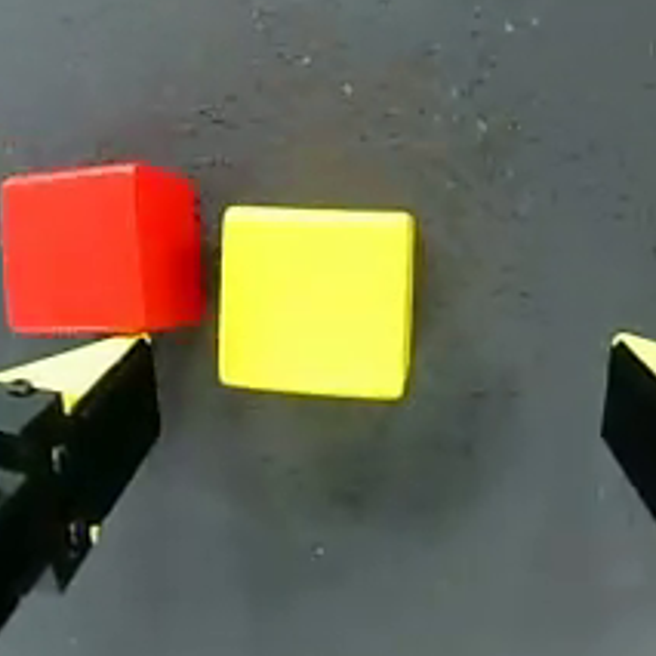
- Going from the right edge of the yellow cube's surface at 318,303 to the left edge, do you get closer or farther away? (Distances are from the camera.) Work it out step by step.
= Normal (right, down, forward): (-0.14, 0.14, -0.98)
Result: Farther away.
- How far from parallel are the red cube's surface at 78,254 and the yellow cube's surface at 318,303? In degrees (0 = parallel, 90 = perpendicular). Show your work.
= Normal (right, down, forward): (-0.11, 0.13, -0.99)
Other normal: (-0.14, 0.14, -0.98)
Result: 2°.
